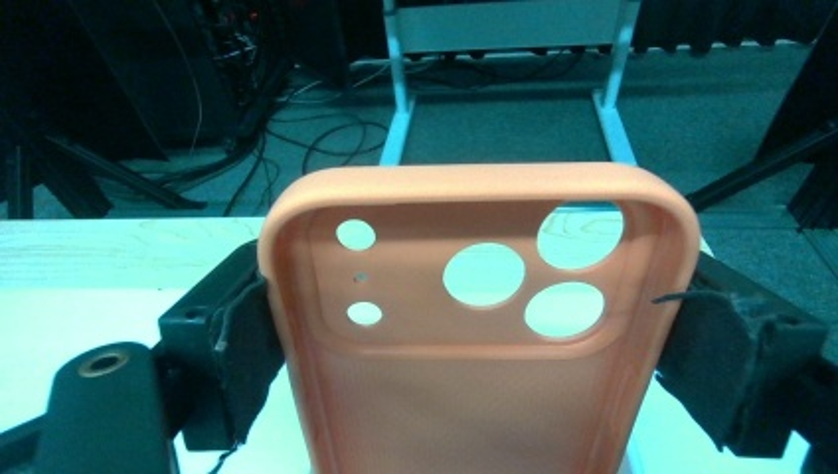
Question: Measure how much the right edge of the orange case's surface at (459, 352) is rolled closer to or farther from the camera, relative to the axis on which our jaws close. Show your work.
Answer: Normal (right, down, forward): (-0.03, 0.42, -0.91)
Line between the fingertips: (1.00, 0.01, 0.01)
Result: closer to the camera by 2 degrees

